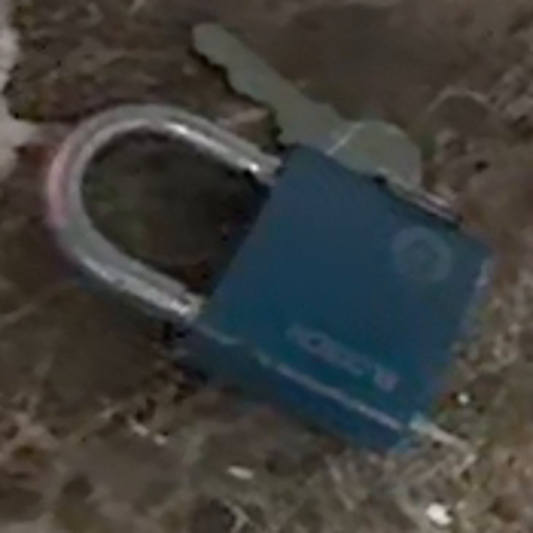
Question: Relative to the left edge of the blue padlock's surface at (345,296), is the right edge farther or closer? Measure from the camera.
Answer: farther

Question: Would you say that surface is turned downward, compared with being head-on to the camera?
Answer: nope

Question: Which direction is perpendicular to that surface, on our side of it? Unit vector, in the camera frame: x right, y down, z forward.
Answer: [0.34, -0.38, -0.86]

